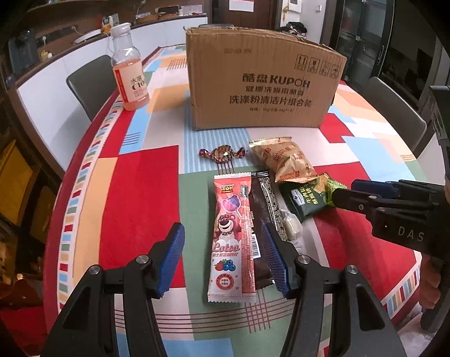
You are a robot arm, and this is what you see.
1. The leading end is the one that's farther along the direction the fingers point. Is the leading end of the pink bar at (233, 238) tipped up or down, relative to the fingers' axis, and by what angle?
up by 41°
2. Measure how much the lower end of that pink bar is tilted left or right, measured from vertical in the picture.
right by 1°
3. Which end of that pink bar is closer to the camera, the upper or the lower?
lower
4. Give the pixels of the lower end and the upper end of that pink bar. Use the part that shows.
(233, 303) and (231, 172)
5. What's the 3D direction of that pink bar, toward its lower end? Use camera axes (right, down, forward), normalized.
(0.01, 0.82, -0.57)
